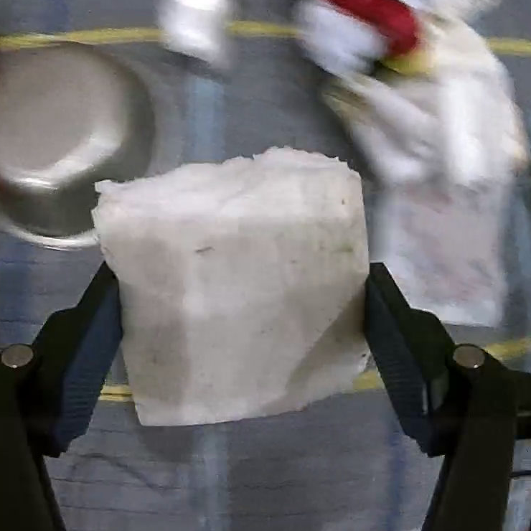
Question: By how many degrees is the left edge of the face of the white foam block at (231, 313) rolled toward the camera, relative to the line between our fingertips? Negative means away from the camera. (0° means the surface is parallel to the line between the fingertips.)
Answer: 5

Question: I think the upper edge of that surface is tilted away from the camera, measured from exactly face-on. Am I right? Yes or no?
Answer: No.

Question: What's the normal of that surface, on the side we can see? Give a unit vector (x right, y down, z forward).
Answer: x=0.15, y=0.28, z=-0.95

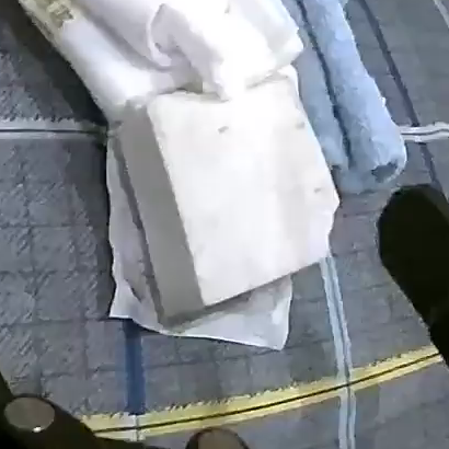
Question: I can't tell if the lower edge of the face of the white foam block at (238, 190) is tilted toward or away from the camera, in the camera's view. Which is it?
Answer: Toward the camera.

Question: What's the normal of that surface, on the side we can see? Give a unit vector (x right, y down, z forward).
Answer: x=0.52, y=-0.25, z=-0.81

